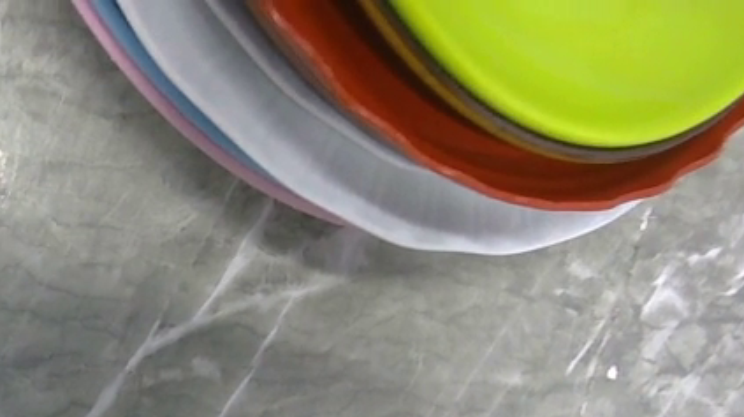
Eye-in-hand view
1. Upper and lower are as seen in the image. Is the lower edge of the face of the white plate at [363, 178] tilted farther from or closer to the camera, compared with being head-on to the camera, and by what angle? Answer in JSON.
{"direction": "farther", "degrees": 3}
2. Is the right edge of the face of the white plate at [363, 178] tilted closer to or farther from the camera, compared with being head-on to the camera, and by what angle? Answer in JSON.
{"direction": "farther", "degrees": 30}
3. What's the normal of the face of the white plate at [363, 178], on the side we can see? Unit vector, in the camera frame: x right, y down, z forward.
[0.50, 0.08, -0.86]
